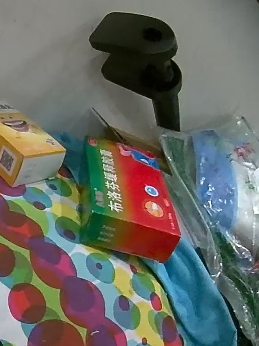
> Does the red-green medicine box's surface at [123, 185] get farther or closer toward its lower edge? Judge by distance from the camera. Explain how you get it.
Normal (right, down, forward): x=0.34, y=-0.81, z=-0.48
Result: closer
